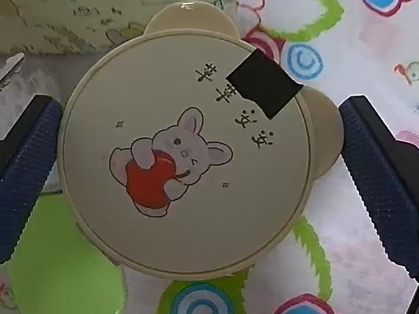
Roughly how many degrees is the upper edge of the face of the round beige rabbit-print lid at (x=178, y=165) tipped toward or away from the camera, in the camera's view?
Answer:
toward by 4 degrees
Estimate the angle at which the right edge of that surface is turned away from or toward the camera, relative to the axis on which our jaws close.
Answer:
toward by 4 degrees
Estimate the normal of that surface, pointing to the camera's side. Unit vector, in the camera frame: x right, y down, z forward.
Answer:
[-0.04, 0.04, -1.00]
